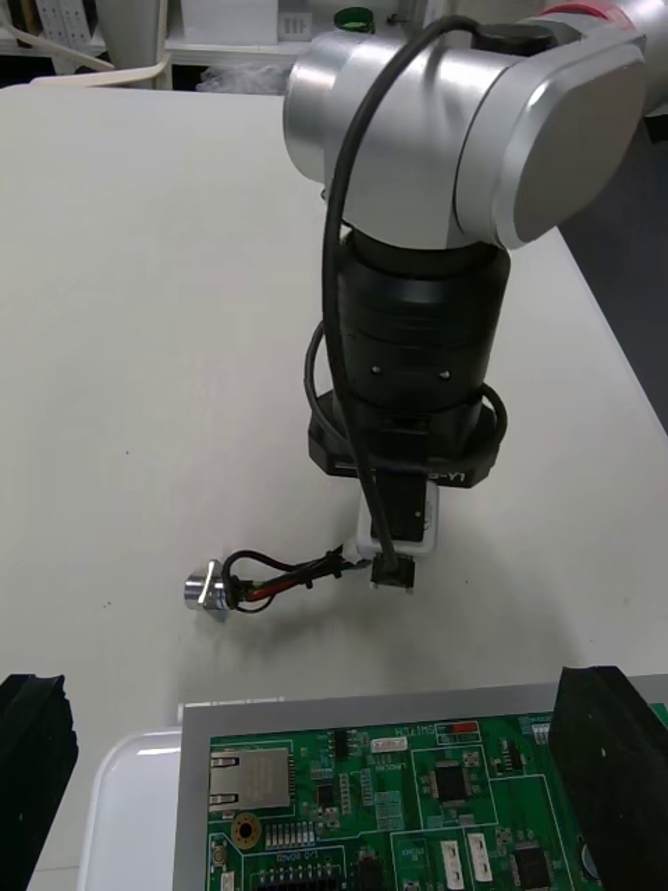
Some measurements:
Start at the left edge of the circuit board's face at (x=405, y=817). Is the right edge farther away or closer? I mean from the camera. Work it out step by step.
Normal (right, down, forward): (0.09, -0.55, -0.83)
Result: Farther away
